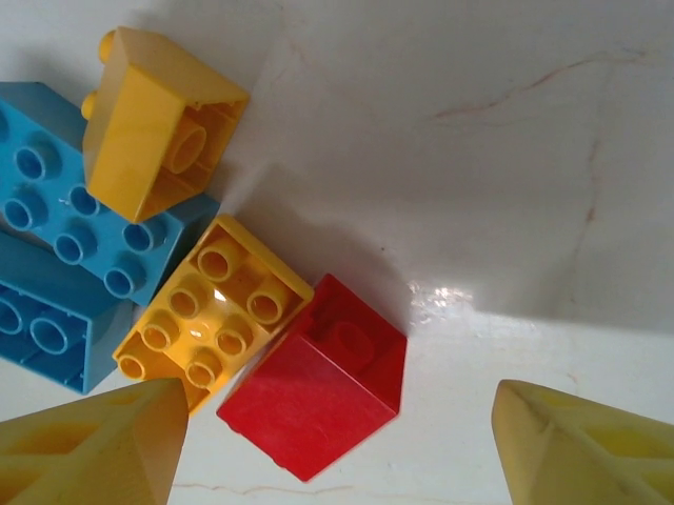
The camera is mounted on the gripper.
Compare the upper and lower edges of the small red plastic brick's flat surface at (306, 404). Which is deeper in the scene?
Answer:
Lower
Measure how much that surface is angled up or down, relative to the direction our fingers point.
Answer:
5 degrees up
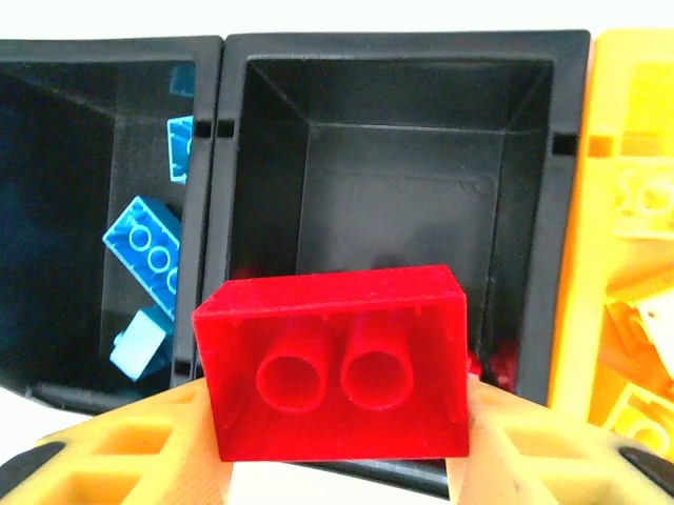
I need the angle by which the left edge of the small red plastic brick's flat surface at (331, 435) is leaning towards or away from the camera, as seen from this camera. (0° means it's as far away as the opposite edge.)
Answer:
6 degrees away
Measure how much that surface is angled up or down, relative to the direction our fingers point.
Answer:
17 degrees up
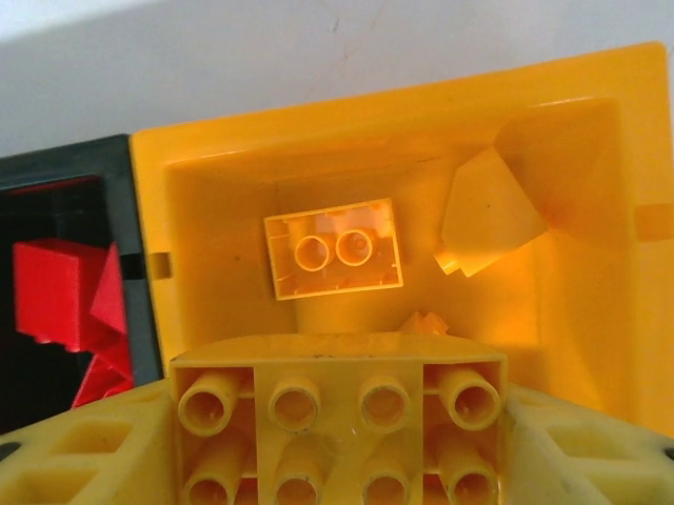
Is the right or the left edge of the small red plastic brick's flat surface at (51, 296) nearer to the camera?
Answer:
Right
